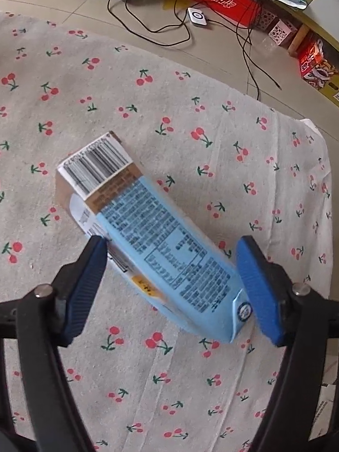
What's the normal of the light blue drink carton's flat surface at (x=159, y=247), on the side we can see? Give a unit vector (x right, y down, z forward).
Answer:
x=0.29, y=-0.11, z=-0.95
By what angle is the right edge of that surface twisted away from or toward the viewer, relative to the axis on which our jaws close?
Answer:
16° away from the viewer
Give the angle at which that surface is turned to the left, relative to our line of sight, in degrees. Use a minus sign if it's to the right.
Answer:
-14
